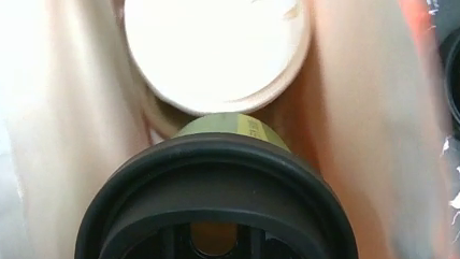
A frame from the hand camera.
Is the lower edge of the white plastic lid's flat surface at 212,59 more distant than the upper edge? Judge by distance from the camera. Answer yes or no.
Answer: no
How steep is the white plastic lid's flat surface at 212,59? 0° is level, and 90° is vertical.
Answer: 4 degrees
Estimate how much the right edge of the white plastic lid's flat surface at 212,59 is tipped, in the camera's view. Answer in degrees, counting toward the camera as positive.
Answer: 2
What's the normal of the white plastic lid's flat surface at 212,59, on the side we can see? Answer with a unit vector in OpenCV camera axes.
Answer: (0.01, -0.08, -1.00)
